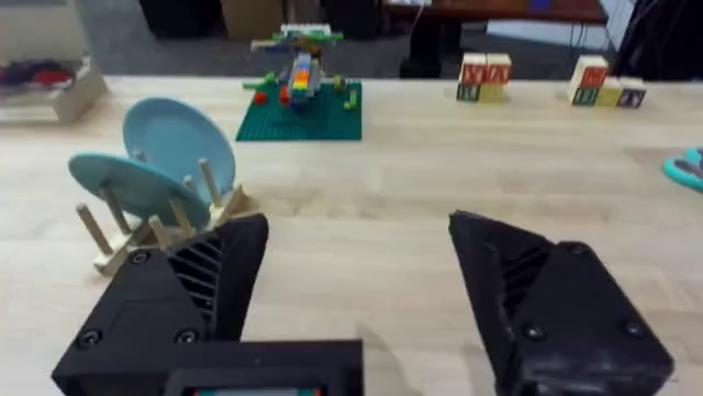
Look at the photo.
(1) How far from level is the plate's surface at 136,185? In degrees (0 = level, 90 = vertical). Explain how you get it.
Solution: Normal (right, down, forward): (-0.19, 0.84, -0.50)
Up: (-0.03, -0.74, -0.67)
Result: 74°
